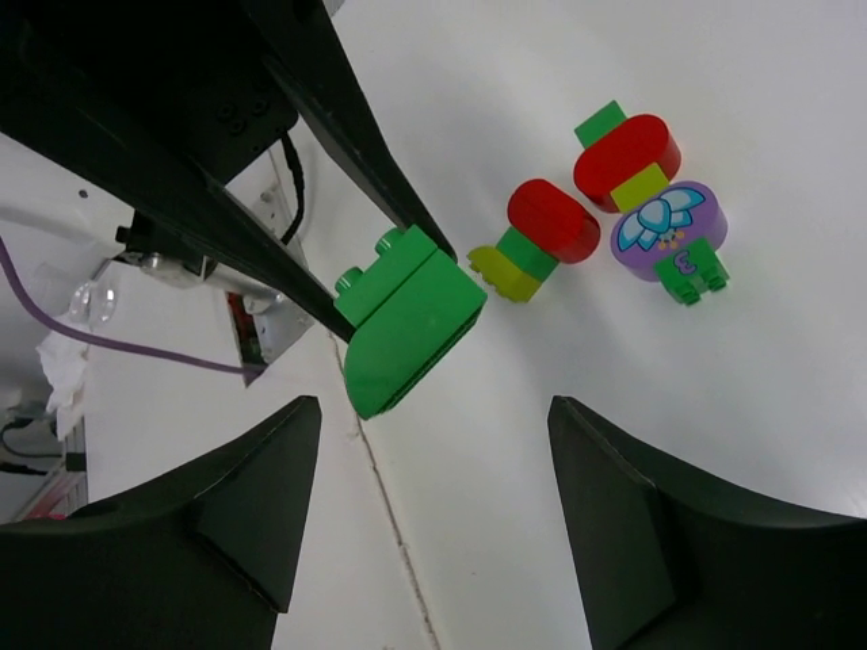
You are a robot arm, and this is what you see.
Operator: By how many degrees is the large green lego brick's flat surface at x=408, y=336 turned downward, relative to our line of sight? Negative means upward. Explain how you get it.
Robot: Normal (right, down, forward): x=-0.04, y=-0.14, z=-0.99
Result: -7
